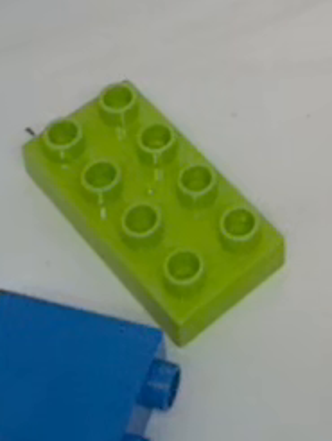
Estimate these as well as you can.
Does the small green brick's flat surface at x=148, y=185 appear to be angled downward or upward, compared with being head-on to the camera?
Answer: up
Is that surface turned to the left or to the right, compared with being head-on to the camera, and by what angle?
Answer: 8 degrees left
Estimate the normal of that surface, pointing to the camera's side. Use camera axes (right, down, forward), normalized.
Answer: [-0.10, -0.55, -0.83]
